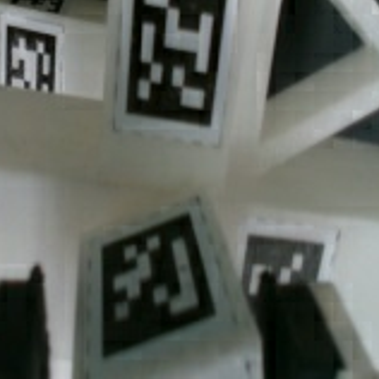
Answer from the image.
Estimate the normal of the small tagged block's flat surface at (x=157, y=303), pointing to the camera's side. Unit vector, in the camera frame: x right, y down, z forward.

x=-0.10, y=-0.86, z=-0.50

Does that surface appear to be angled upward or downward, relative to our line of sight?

up

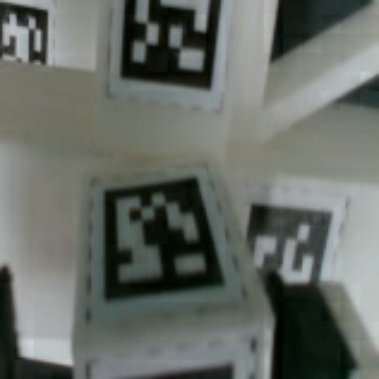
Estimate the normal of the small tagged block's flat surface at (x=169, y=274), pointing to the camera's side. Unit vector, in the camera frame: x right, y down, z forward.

x=0.02, y=-0.85, z=-0.52

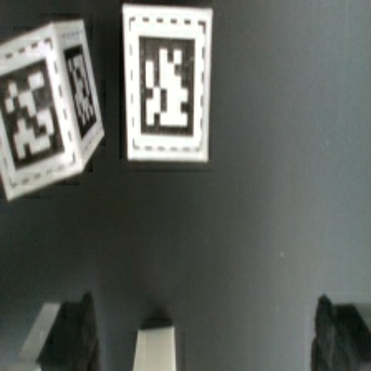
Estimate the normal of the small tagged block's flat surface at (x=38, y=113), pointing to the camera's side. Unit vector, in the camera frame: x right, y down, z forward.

x=0.00, y=0.35, z=-0.94

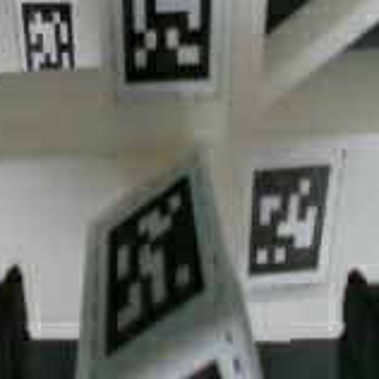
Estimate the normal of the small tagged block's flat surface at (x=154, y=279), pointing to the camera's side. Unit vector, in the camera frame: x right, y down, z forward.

x=-0.37, y=-0.69, z=-0.62

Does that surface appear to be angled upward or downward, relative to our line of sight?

up

